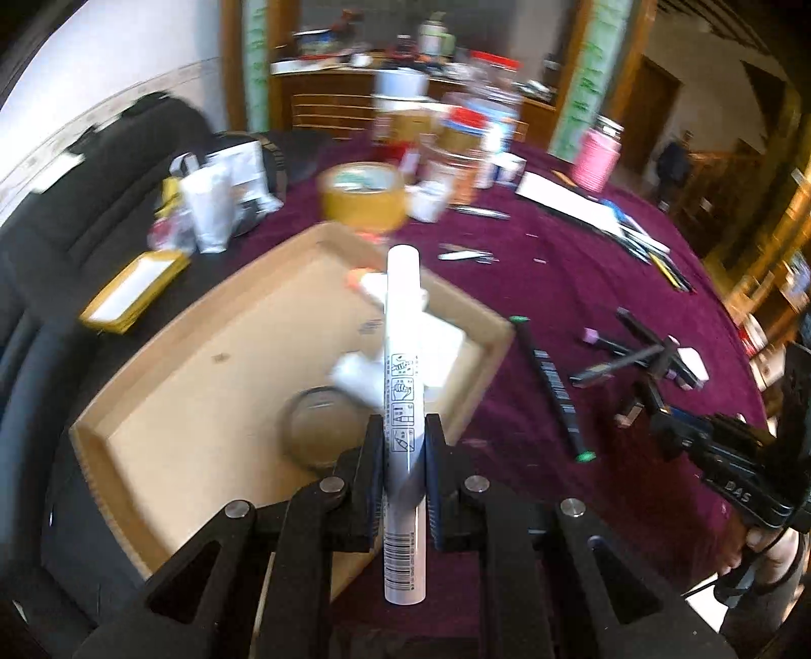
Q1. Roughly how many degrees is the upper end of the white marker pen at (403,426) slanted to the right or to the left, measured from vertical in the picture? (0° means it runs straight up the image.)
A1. 0°

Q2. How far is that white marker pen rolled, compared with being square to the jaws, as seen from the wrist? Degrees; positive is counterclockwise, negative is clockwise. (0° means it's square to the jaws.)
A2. 0

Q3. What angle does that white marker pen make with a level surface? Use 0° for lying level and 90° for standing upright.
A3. 17°

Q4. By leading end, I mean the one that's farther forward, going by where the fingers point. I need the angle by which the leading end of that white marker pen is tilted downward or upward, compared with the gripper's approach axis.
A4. 57° upward

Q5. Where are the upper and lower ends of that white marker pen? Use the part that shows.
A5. (403,245) and (404,604)

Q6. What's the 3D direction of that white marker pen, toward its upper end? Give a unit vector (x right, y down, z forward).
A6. [0.00, -0.94, 0.33]

